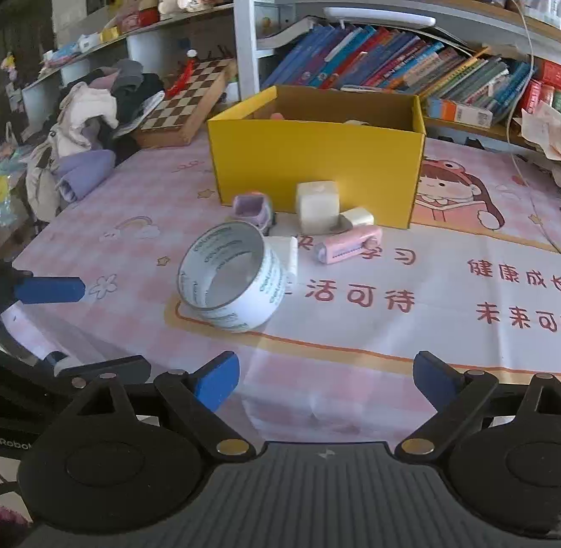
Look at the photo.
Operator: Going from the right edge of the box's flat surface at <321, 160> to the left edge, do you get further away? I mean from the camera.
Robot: Yes.
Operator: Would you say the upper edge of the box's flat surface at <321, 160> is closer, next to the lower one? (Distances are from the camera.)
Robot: Yes.
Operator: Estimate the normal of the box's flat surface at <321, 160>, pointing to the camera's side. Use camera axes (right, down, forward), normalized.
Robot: (-0.32, 0.69, -0.65)
